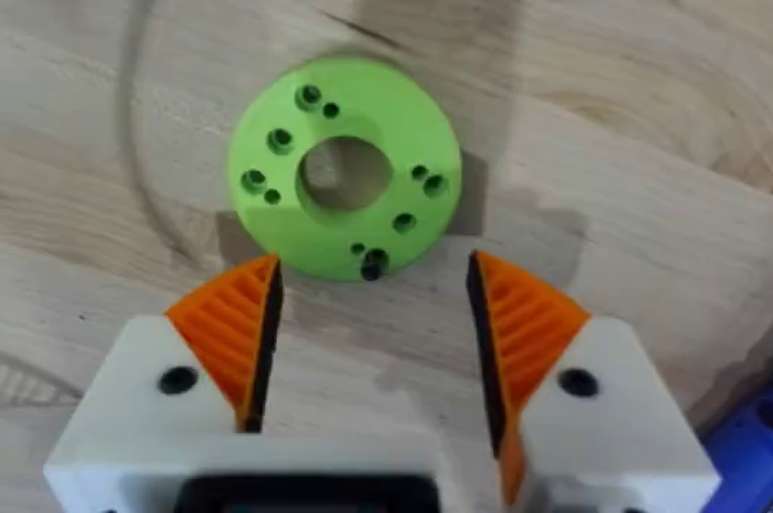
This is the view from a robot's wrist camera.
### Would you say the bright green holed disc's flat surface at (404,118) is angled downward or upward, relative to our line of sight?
downward

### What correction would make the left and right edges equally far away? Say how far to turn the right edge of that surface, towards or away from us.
turn it 6 degrees towards us

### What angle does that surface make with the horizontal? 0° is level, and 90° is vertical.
1 degree

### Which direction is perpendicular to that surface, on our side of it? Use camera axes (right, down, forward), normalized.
x=0.07, y=0.48, z=-0.88

